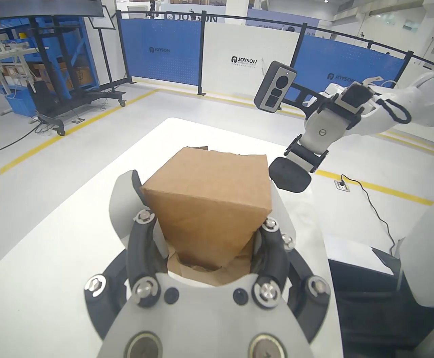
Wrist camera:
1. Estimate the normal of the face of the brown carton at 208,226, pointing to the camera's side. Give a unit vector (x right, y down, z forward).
[-0.19, 0.51, -0.84]
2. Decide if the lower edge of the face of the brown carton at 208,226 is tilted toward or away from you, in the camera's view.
away
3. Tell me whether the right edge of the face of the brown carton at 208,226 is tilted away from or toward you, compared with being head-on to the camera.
toward
